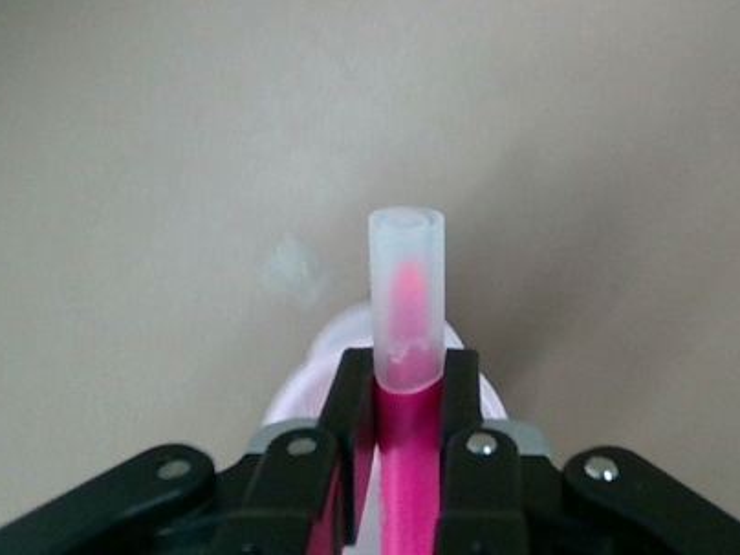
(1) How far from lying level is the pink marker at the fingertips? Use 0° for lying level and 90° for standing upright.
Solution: 7°.
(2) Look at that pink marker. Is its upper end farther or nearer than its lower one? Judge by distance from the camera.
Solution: Nearer.
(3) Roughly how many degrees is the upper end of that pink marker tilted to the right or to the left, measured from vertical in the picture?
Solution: Right by 1°.
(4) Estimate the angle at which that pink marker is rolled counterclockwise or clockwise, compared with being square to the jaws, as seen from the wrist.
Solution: CW by 2°.
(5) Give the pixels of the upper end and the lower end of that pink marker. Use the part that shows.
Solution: (411,207) and (406,554)
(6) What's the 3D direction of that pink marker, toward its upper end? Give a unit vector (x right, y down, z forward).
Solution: [0.00, -0.96, -0.26]
